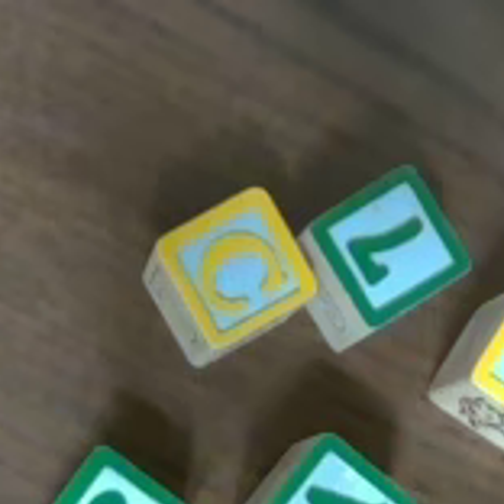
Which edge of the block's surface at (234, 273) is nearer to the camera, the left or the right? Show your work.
Normal (right, down, forward): x=0.18, y=-0.23, z=-0.96
Result: Left.

